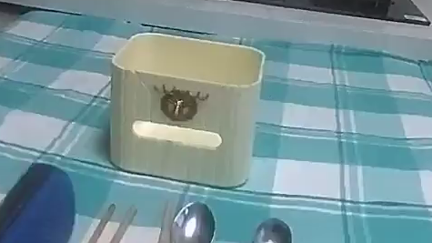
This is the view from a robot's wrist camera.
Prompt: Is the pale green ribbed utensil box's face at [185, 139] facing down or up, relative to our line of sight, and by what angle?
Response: 28° down

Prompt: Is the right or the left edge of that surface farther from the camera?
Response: left

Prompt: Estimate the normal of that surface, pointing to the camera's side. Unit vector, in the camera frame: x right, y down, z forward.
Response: (-0.13, 0.44, -0.89)

